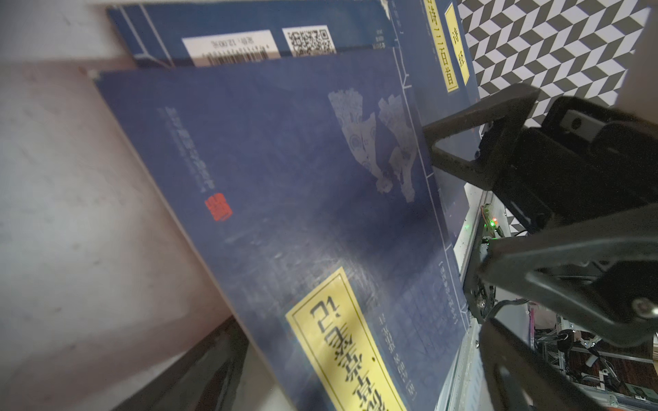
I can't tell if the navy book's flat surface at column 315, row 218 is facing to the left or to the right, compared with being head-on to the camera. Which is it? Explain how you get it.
Normal (right, down, forward): x=0.61, y=-0.08, z=-0.79
Result: To the right
